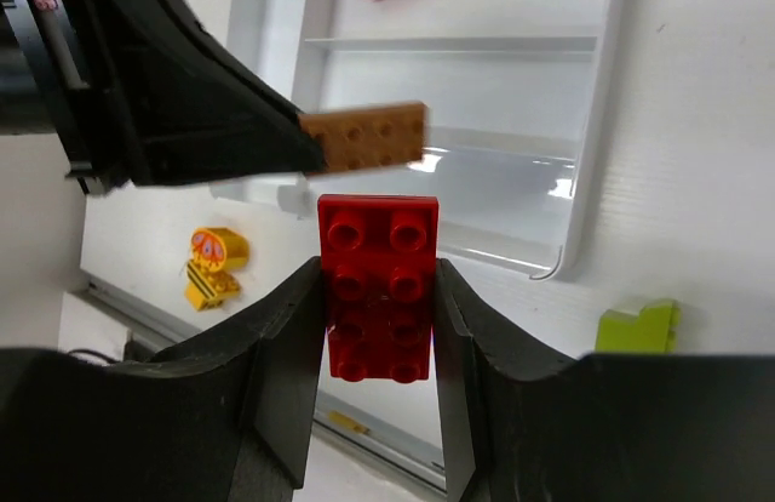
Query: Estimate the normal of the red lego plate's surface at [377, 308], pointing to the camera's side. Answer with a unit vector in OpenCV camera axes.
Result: x=-0.01, y=0.41, z=-0.91
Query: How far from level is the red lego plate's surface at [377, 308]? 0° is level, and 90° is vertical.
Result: 38°
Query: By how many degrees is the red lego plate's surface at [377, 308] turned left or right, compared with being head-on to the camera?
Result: Left by 2°
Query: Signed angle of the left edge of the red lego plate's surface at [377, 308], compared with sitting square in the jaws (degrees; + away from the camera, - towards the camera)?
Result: -1
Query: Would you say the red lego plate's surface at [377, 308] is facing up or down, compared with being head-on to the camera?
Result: Down
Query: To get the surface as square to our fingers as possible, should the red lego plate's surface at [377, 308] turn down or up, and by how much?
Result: Turn it down by 31°
